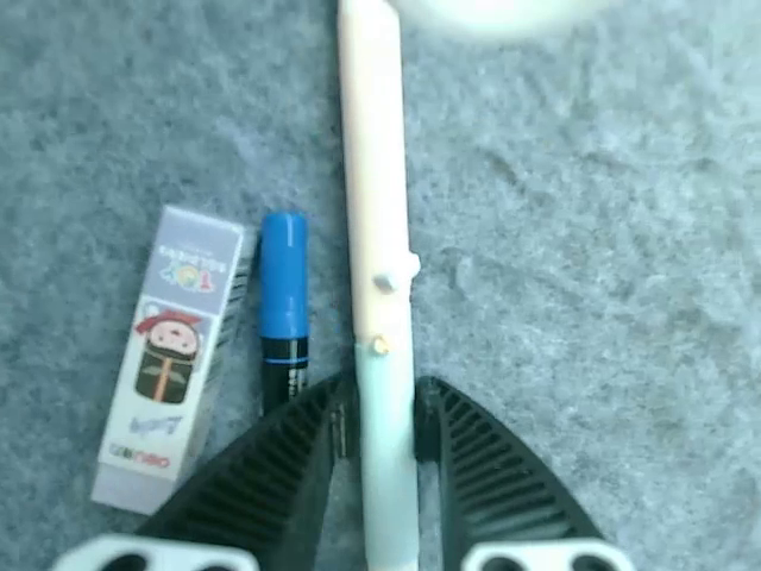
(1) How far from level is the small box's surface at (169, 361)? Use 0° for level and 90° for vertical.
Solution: 1 degree
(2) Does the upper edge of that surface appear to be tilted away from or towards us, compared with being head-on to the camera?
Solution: Towards
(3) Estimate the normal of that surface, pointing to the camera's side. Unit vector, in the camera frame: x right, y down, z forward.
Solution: [0.01, 0.09, -1.00]
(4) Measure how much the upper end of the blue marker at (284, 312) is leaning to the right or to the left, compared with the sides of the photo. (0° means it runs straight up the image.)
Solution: 0 degrees
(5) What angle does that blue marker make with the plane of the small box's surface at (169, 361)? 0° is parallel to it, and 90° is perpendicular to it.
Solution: 4 degrees
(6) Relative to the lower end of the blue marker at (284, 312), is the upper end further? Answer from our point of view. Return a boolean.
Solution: False
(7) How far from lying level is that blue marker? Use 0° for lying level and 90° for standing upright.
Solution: 3 degrees
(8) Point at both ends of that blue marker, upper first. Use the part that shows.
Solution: (285, 211) and (283, 414)
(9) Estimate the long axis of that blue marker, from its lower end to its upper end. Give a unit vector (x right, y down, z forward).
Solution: [0.04, -0.99, -0.15]
